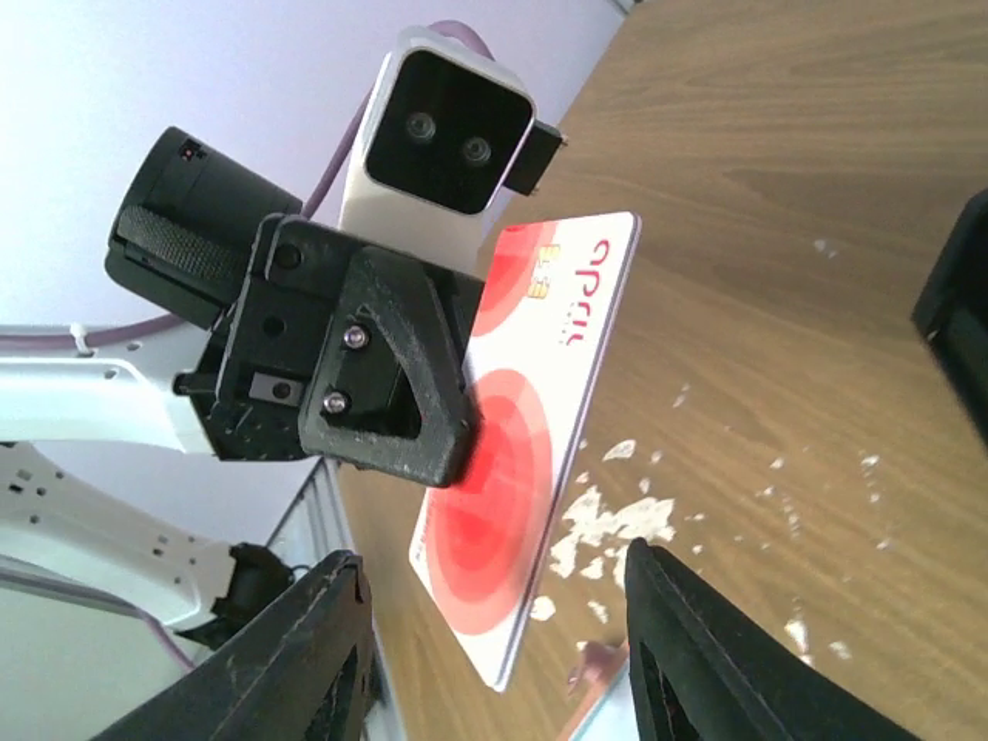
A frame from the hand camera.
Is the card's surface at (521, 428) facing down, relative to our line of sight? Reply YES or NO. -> NO
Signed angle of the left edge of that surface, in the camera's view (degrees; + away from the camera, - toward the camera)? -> 59
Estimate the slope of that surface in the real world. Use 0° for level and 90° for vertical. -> 14°.
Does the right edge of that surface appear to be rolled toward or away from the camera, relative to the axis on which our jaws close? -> Toward.
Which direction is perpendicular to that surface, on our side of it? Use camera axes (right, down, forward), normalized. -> [-0.86, -0.22, -0.45]
